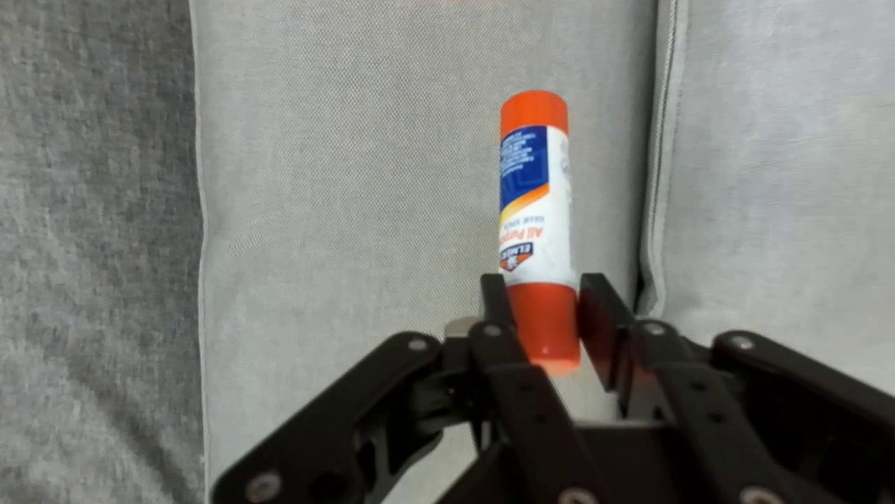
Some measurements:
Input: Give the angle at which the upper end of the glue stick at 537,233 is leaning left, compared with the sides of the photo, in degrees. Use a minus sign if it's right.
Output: 4
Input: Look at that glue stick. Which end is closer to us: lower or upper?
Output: Lower.
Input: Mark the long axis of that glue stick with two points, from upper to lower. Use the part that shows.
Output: 528,90 and 546,374
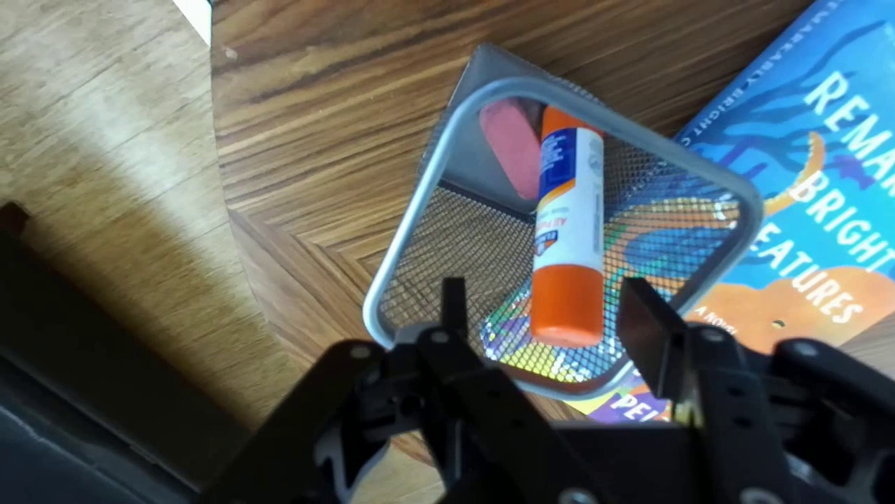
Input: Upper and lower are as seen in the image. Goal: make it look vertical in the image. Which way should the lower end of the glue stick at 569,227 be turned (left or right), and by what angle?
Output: Turn it 2 degrees right.
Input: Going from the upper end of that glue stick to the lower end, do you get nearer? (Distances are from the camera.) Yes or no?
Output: Yes.
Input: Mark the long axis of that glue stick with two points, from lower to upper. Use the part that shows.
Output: 565,346 and 573,105
